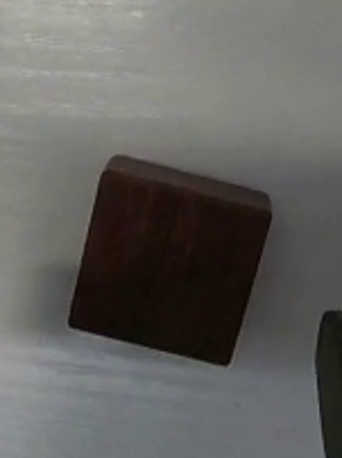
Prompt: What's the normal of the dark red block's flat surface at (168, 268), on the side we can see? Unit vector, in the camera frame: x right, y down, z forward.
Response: (-0.09, 0.27, -0.96)

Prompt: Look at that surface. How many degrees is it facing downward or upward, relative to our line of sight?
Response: down by 18 degrees

